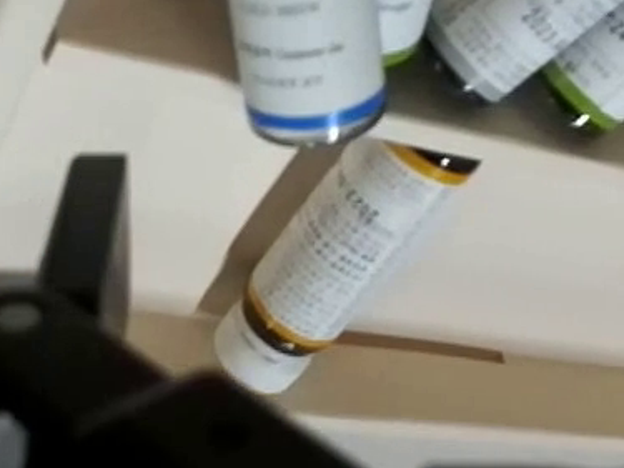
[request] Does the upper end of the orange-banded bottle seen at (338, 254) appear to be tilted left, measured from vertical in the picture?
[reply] no
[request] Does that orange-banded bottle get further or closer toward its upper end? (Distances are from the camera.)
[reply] closer
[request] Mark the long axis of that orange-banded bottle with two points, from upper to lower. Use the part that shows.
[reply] (440, 130) and (234, 380)
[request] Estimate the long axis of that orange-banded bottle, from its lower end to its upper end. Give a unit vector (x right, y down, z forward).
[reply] [0.52, -0.65, -0.56]
